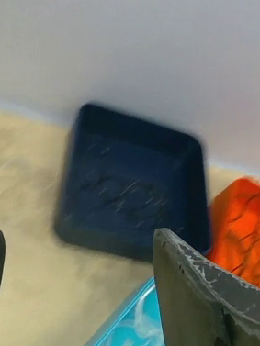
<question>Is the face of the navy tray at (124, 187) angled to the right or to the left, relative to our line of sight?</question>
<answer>right</answer>
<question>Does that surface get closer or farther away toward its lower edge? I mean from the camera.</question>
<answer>closer</answer>
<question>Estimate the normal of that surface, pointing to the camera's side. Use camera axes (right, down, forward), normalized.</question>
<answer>[0.39, -0.52, -0.76]</answer>
